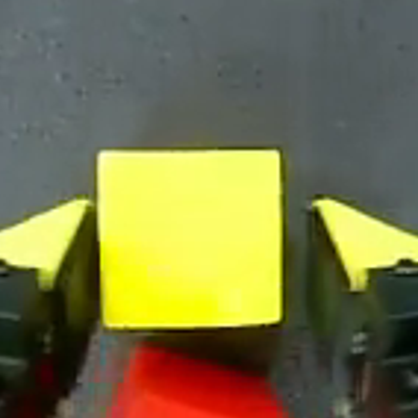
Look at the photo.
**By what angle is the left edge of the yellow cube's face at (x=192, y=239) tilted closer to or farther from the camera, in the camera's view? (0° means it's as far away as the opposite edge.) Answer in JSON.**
{"direction": "closer", "degrees": 2}

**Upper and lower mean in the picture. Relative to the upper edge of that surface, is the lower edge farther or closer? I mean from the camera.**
Farther

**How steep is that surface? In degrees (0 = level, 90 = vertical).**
2°

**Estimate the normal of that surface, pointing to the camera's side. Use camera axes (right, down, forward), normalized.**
x=0.05, y=0.11, z=-0.99

